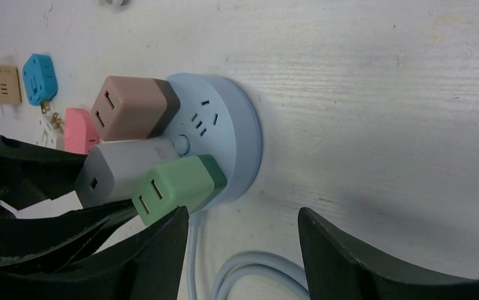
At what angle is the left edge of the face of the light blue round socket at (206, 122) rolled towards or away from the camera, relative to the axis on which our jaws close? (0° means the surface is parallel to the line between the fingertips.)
32° away.

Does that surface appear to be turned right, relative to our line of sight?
No.

